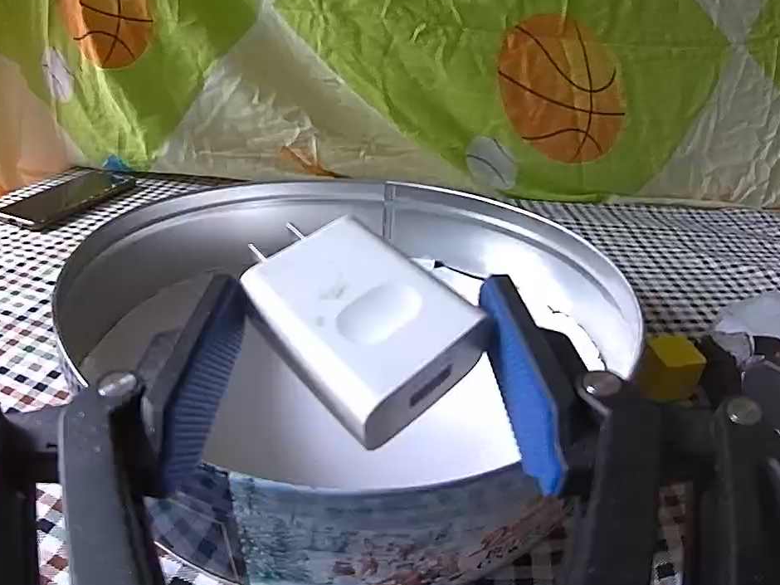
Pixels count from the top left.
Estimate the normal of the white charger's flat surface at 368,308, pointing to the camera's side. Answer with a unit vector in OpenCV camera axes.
(-0.02, -0.62, -0.79)
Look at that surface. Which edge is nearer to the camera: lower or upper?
lower
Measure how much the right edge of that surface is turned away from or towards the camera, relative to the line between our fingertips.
towards by 4°
